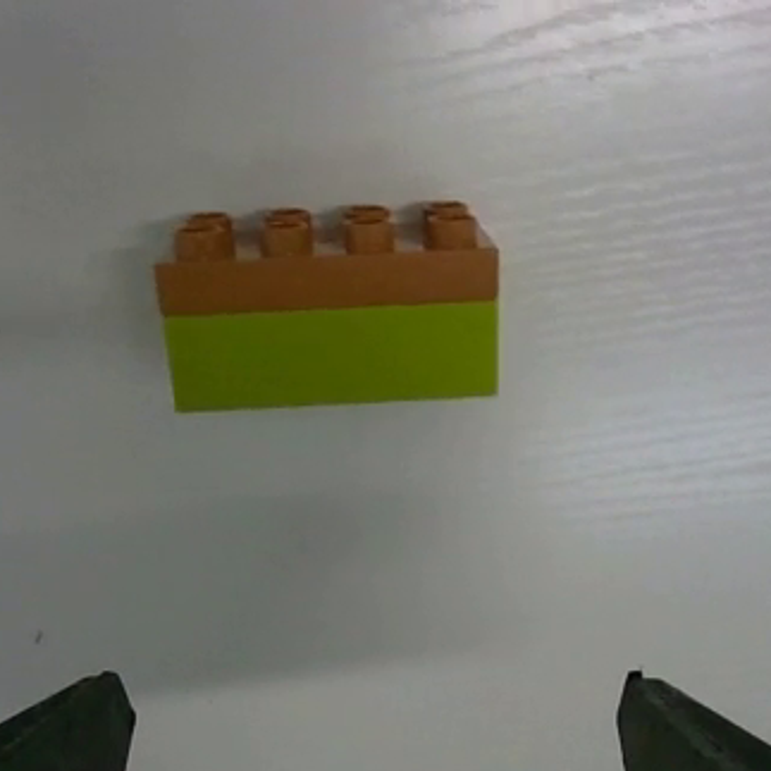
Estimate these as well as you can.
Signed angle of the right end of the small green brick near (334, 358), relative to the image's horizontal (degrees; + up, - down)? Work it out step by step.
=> Ends: right (496, 349); left (168, 369)
Result: 3
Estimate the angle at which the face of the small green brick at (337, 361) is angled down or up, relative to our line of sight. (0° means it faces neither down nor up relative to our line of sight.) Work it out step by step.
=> Normal (right, down, forward): (0.06, 0.33, -0.94)
Result: down by 18 deg
